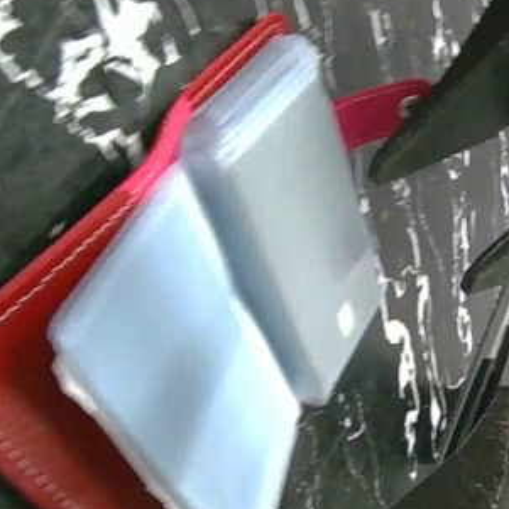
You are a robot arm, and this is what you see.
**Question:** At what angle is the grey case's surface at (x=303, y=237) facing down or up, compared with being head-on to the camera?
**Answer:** Down by 6°

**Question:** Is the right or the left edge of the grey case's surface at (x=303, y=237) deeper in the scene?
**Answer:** Right

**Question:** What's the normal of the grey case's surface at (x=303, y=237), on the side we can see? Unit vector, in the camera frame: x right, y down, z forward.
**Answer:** [0.82, 0.06, -0.56]

